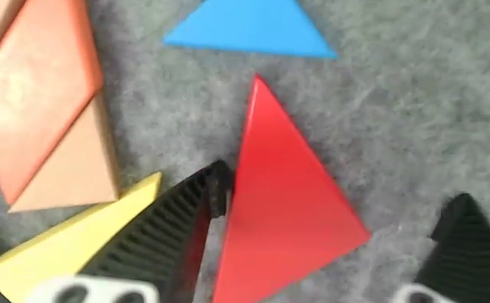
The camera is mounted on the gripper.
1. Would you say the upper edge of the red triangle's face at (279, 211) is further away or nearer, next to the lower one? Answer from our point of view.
Nearer
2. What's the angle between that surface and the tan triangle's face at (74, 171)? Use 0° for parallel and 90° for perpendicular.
3°
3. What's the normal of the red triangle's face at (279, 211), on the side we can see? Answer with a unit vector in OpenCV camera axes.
(0.02, 0.42, -0.91)
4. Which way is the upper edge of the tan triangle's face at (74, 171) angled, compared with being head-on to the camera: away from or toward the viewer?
Toward
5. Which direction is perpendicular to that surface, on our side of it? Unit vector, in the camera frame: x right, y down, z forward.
(0.07, 0.42, -0.90)
